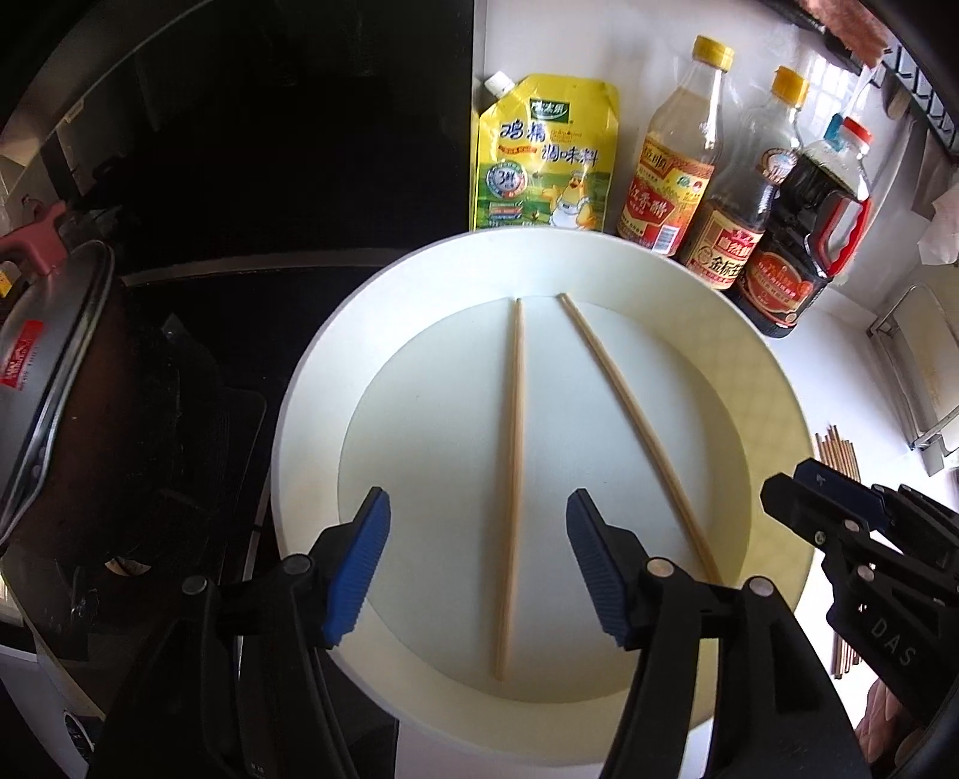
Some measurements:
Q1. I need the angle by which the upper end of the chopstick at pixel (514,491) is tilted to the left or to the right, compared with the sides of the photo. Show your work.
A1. Ends: upper (520,299); lower (501,681)
Result: To the right by 3°.

